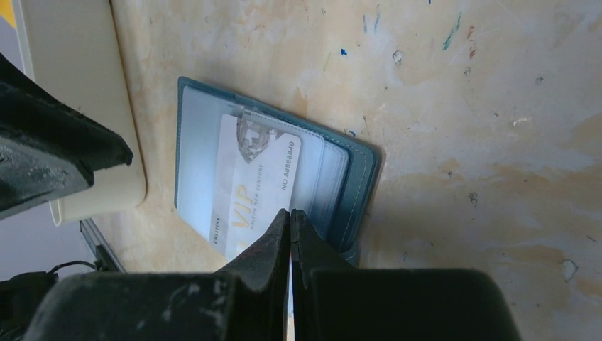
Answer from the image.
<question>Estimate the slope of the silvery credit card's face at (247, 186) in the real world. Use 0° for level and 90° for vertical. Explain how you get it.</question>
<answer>Normal (right, down, forward): x=-0.64, y=0.11, z=-0.76
Up: x=-0.72, y=0.12, z=-0.69
Result: 6°</answer>
